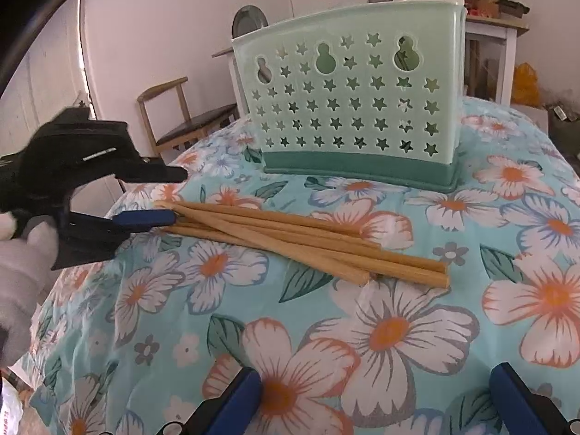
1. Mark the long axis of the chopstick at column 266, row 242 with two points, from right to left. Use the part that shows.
column 369, row 280 and column 166, row 204
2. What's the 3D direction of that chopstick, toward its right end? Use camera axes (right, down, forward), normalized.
(0.75, 0.23, -0.62)
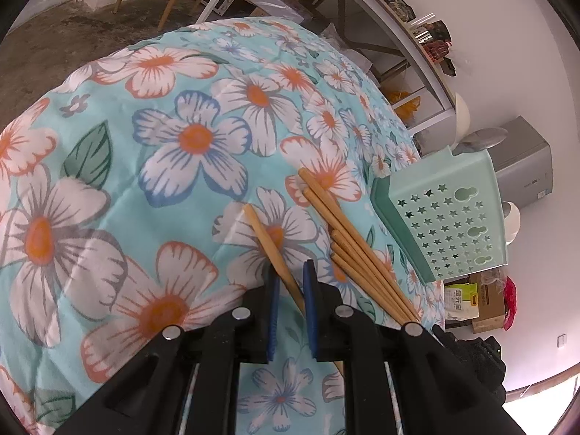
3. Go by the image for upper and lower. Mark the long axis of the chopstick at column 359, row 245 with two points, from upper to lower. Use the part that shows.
column 297, row 171 and column 418, row 320
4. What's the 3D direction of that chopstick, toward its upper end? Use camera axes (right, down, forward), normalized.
(-0.66, -0.70, -0.27)
